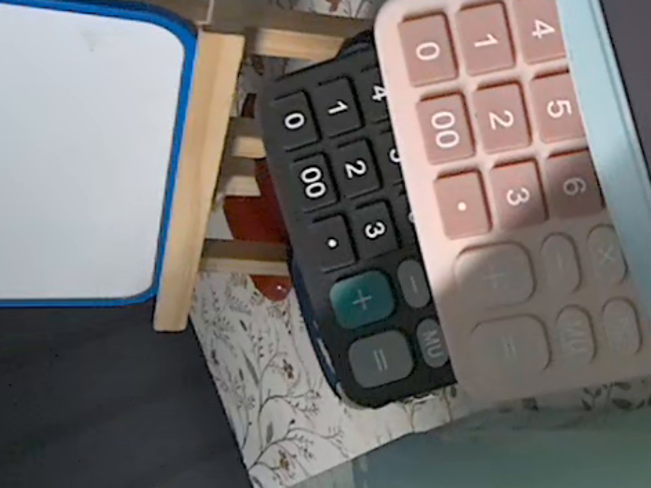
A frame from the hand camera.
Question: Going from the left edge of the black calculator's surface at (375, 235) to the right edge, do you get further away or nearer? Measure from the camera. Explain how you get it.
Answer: Normal (right, down, forward): x=-0.43, y=0.15, z=-0.89
Result: nearer

